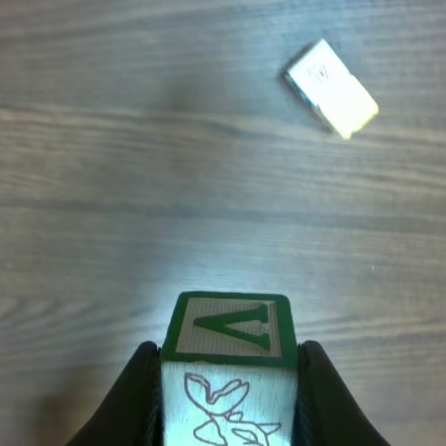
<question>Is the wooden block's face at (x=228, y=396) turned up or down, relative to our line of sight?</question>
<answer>Down</answer>
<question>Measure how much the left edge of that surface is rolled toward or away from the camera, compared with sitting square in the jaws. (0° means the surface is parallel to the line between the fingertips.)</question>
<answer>Away from the camera by 5°</answer>
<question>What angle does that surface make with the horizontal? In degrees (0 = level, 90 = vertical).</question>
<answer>5°</answer>
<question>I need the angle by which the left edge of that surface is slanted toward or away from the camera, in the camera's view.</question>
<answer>Away from the camera by 5°</answer>
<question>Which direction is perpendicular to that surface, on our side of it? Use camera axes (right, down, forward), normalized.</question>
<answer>x=-0.08, y=0.30, z=-0.95</answer>
